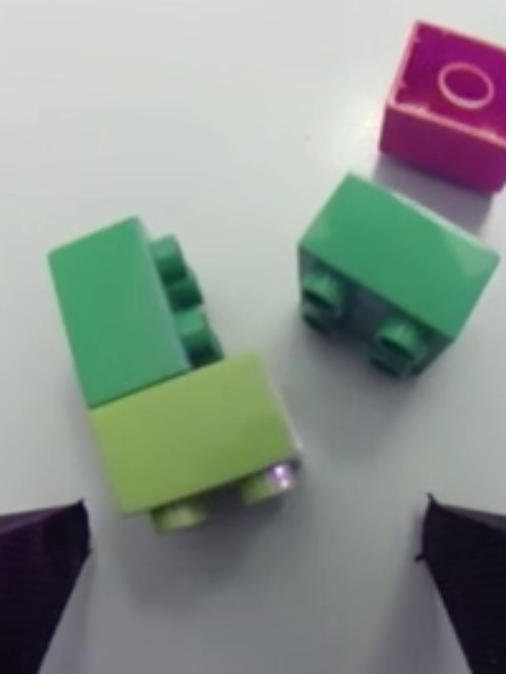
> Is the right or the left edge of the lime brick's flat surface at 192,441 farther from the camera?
Left
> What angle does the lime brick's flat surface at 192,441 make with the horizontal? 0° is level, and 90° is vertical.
1°
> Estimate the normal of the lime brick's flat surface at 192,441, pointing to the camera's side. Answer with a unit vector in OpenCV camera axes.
x=-0.09, y=-0.27, z=-0.96
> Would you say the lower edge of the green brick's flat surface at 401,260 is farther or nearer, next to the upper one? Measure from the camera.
Nearer
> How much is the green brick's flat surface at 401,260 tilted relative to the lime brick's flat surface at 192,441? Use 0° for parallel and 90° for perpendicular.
1°
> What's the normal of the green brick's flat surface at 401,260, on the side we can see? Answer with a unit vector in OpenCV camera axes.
x=-0.10, y=-0.25, z=-0.96
